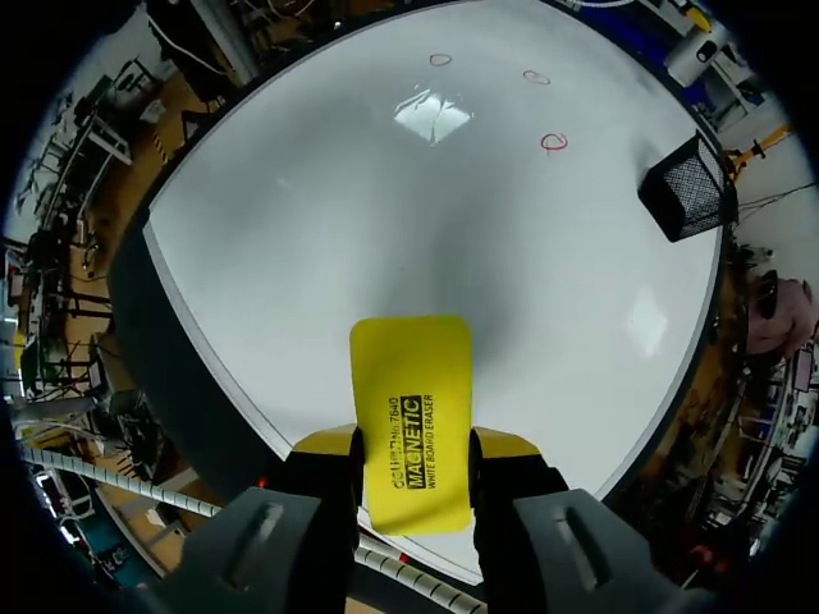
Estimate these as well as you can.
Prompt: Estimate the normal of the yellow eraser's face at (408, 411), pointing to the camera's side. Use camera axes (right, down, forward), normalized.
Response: x=0.01, y=-0.17, z=-0.99

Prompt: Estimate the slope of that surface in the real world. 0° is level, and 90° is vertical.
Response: 5°.

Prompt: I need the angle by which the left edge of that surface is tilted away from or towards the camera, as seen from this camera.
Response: 0°.

